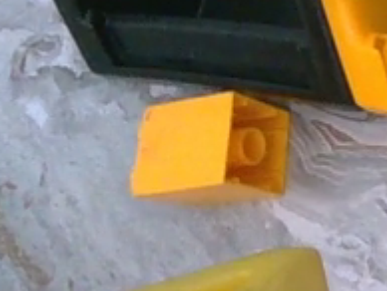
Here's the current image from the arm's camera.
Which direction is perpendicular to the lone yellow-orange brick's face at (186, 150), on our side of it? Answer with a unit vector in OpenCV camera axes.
x=-0.68, y=-0.22, z=-0.70
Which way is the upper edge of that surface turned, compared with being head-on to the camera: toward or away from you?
Away
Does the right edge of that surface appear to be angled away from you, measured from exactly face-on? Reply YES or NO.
NO
